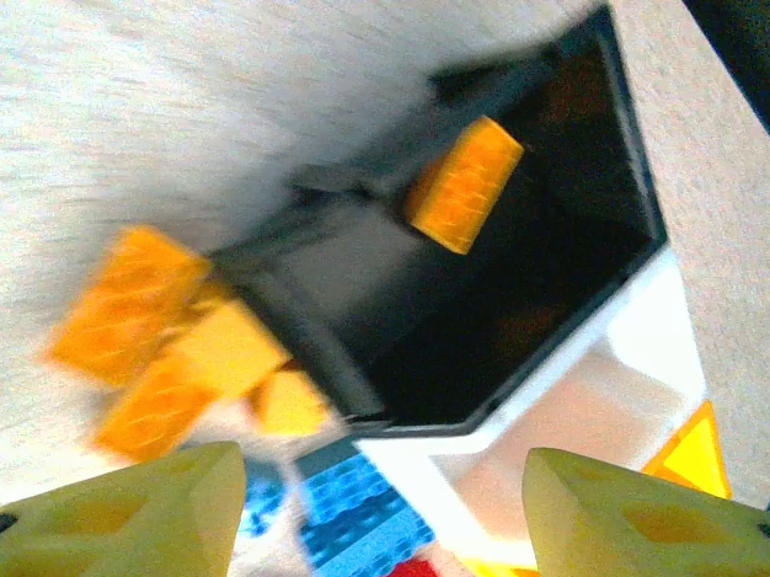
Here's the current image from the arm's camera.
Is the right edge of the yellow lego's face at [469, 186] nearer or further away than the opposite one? Further away
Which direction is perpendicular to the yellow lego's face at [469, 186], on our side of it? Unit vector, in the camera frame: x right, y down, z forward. x=0.40, y=0.28, z=-0.87
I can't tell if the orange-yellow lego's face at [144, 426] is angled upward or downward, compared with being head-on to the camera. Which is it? Downward
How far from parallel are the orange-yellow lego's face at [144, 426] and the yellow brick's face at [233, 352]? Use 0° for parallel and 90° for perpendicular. 2 deg
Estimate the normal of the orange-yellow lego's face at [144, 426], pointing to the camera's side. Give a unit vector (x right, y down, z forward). x=0.43, y=0.29, z=-0.85
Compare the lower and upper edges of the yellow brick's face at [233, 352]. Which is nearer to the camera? The upper edge
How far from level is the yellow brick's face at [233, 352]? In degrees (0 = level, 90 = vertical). 1 deg
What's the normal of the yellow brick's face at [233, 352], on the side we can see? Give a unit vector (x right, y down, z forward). x=0.45, y=0.27, z=-0.85
